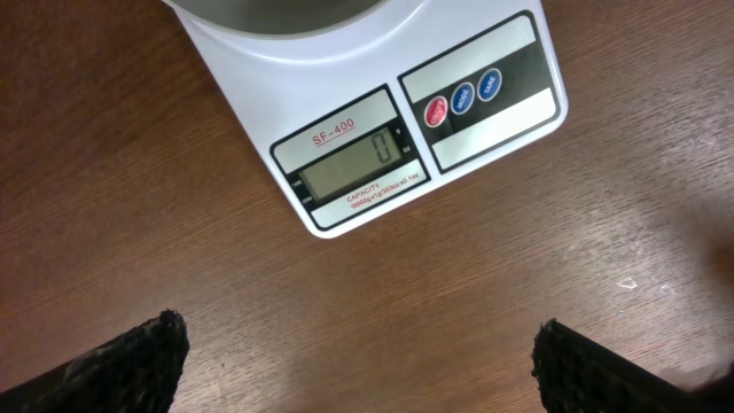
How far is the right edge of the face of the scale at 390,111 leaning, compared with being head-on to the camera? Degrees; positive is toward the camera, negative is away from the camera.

-6

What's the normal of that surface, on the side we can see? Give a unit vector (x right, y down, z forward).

(0.04, 0.37, -0.93)

